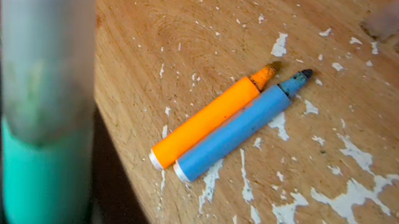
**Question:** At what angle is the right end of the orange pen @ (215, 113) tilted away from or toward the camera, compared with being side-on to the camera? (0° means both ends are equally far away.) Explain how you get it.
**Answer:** Ends: right (279, 63); left (152, 163)
Axis, left to right (right, down, forward): [0.80, -0.60, -0.06]
Result: toward the camera by 2 degrees

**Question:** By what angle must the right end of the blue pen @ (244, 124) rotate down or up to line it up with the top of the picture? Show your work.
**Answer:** Ends: right (312, 70); left (178, 176)
Result: turn it down by 38 degrees

